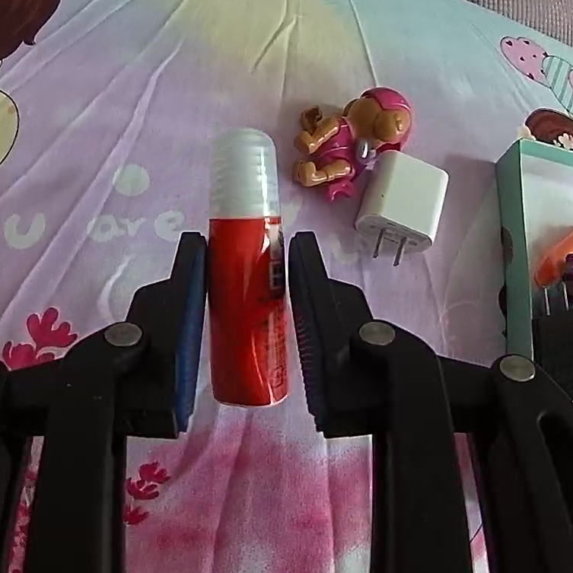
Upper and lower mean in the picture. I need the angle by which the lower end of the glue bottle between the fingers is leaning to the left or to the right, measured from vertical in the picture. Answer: 1 deg right
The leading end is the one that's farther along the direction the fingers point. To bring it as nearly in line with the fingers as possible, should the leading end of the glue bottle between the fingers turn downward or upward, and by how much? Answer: Turn it 52 deg down
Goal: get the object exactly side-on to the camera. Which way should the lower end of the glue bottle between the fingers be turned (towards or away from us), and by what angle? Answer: Turn it 6 deg away from us
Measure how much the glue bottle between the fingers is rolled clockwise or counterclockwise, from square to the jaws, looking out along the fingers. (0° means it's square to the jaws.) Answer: 1 deg CCW
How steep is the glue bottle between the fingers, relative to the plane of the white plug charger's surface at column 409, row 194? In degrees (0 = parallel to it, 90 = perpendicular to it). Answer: 7 deg
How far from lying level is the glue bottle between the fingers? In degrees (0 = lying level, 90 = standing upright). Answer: 12 deg
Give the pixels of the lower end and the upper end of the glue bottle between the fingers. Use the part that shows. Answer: column 249, row 406 and column 243, row 128
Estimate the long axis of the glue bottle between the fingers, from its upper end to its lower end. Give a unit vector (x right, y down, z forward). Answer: [0.04, 1.00, -0.05]
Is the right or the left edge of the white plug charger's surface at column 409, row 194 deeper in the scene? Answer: Right
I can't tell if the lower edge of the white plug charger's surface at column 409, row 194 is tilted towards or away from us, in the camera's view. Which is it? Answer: Towards
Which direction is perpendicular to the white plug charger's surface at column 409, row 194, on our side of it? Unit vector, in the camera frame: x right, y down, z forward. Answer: [0.21, -0.19, -0.96]
